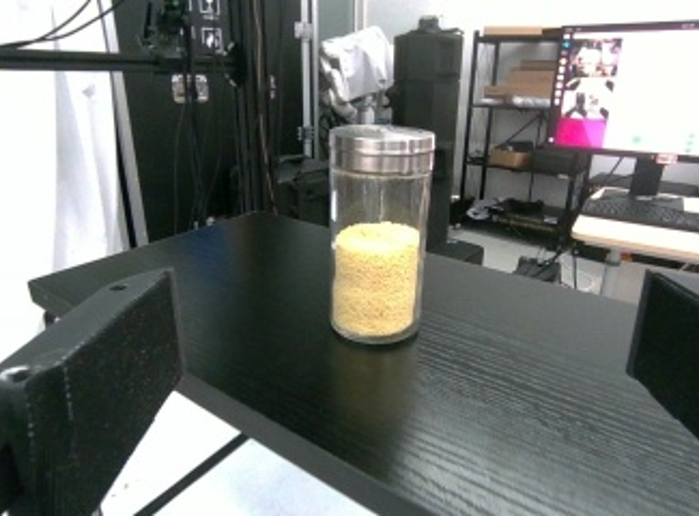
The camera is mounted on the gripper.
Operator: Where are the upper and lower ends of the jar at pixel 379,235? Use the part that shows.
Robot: 383,125 and 375,343
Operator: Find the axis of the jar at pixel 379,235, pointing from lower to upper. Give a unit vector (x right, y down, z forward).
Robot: x=0.01, y=-0.92, z=-0.40
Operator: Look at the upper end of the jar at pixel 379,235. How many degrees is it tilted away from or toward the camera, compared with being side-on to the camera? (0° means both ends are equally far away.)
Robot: 22° toward
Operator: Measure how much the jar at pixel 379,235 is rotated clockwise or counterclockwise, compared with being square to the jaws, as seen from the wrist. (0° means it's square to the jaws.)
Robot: 1° clockwise
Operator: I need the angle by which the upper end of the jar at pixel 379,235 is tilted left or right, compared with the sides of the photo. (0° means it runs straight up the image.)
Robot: 2° right
